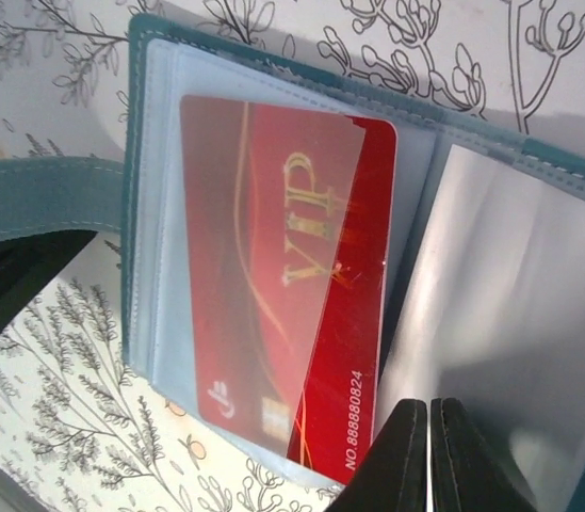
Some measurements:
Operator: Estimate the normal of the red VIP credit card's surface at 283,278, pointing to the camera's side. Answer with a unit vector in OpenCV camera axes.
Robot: x=-0.65, y=0.23, z=-0.73
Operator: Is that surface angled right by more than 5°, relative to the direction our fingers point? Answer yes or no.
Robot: No
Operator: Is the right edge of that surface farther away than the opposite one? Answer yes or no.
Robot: No
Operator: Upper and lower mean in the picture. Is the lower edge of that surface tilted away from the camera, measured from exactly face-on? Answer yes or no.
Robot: Yes
